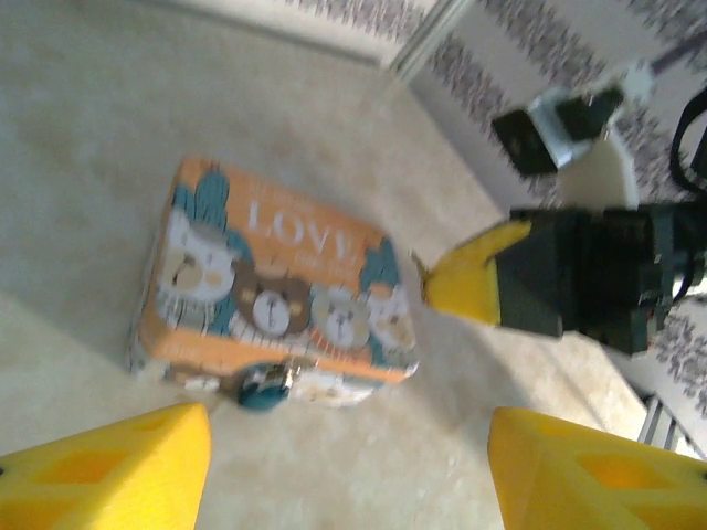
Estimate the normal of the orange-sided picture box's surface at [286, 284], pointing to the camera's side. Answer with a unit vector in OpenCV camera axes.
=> [0.57, -0.54, -0.62]
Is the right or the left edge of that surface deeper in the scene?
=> the right edge
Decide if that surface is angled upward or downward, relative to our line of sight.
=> upward
